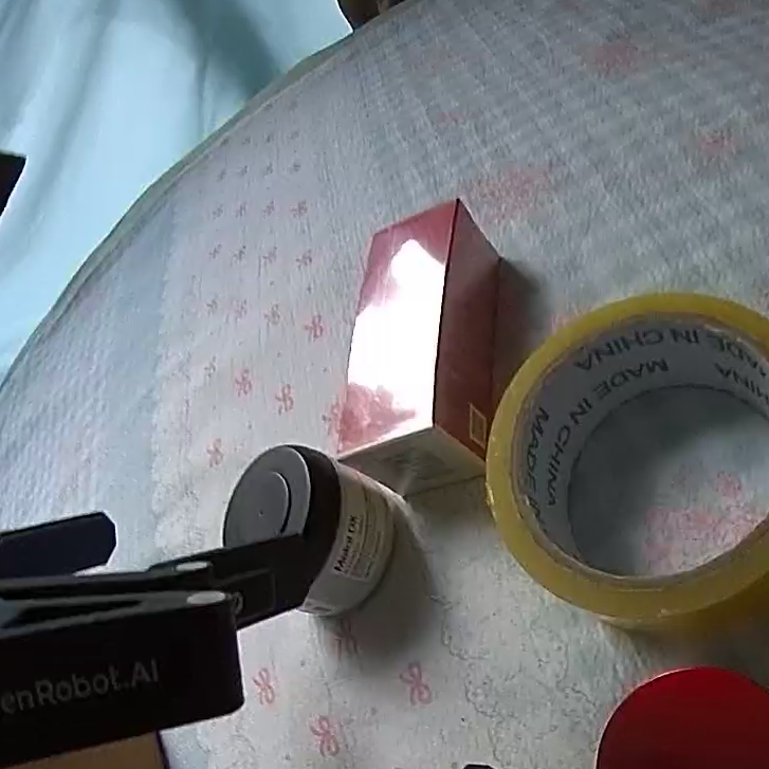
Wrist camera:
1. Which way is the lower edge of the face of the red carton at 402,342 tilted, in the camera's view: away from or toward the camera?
Toward
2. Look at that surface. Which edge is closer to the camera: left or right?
Right
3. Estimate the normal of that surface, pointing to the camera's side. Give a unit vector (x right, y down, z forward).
[-0.58, -0.45, -0.68]
